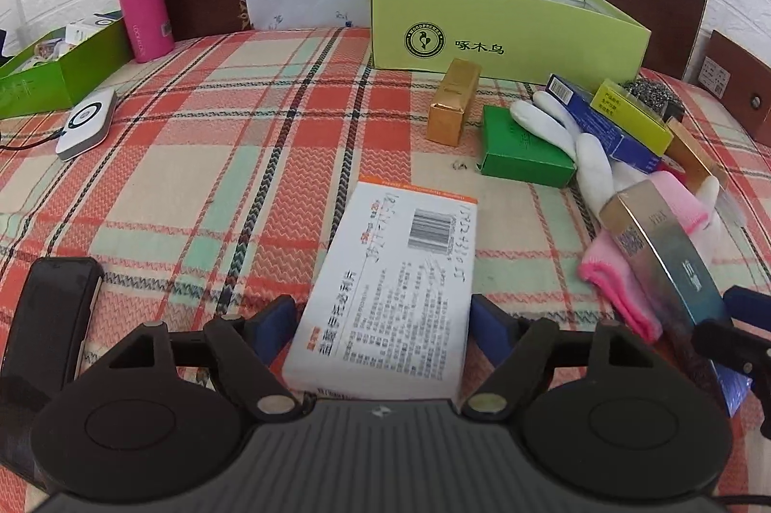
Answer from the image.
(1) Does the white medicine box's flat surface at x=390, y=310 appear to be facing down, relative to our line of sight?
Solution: No
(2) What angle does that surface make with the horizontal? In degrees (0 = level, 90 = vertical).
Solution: 1°
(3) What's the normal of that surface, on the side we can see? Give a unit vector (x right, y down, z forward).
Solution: [0.05, -0.55, -0.83]
